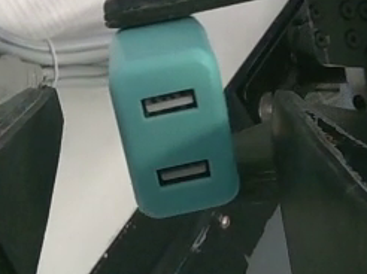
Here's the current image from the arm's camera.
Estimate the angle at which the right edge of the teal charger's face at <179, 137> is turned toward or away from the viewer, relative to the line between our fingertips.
5 deg away

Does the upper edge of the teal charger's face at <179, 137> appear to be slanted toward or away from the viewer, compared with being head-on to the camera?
Toward

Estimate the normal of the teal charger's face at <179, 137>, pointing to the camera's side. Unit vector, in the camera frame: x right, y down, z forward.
[0.09, 0.40, -0.91]

